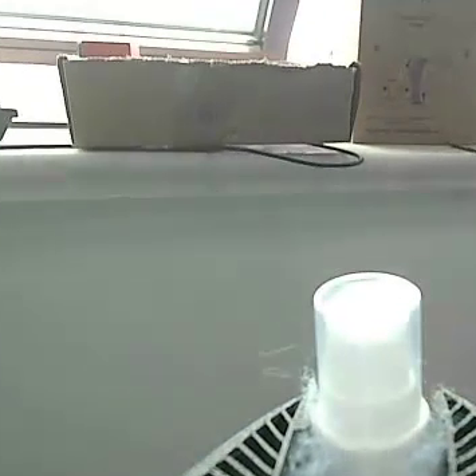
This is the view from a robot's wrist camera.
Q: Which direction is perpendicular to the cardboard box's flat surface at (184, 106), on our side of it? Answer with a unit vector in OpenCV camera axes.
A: [0.21, 0.56, -0.80]
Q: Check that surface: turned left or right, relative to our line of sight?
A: Right.
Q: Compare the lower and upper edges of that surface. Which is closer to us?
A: Upper.
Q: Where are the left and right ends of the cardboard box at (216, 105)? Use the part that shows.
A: (64, 104) and (355, 107)
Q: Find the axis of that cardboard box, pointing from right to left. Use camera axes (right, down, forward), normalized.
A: [-0.98, 0.08, -0.19]
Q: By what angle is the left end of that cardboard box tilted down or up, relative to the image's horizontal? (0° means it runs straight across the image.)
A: Up by 1 degree.
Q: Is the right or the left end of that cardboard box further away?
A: Right.
